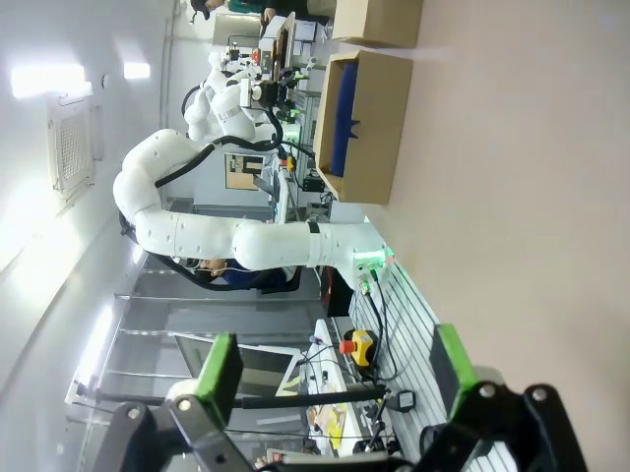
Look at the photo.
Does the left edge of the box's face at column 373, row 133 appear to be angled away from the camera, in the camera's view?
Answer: no
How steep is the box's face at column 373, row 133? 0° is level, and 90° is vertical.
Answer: 89 deg
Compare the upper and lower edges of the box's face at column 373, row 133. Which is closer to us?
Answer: the upper edge
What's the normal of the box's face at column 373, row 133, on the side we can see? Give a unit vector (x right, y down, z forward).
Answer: (0.17, 0.44, -0.88)
